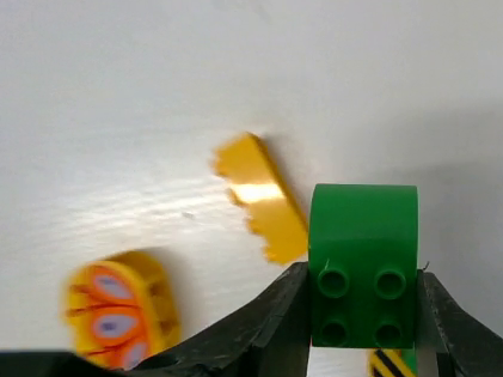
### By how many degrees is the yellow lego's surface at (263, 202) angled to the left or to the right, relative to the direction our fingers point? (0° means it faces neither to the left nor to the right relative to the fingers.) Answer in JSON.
{"direction": "right", "degrees": 6}

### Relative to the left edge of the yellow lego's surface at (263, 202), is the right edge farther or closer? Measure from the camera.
closer

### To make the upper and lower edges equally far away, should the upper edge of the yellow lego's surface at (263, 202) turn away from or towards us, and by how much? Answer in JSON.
{"turn": "away", "degrees": 4}

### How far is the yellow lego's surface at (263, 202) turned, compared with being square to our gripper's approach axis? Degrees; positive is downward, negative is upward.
-44

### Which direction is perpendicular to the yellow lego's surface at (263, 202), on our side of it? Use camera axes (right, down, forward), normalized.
[-0.20, 0.03, -0.98]

